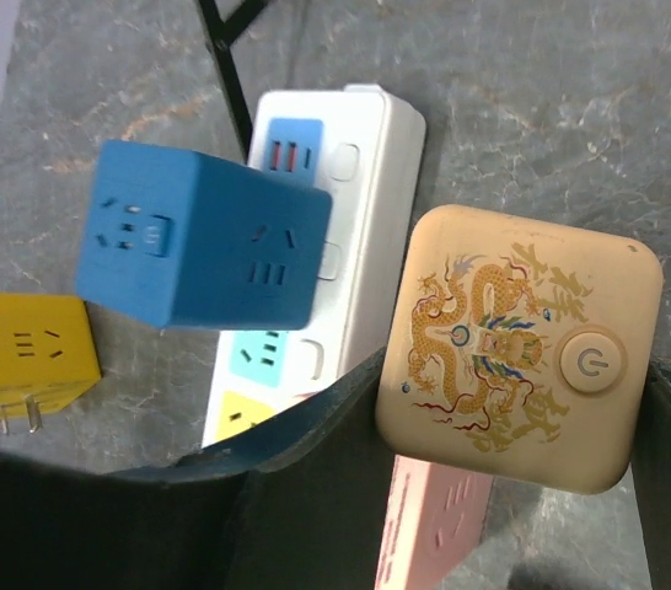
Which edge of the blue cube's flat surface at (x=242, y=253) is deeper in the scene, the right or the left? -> right
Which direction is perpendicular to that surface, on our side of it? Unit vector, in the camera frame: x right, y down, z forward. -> x=0.69, y=0.20, z=-0.70
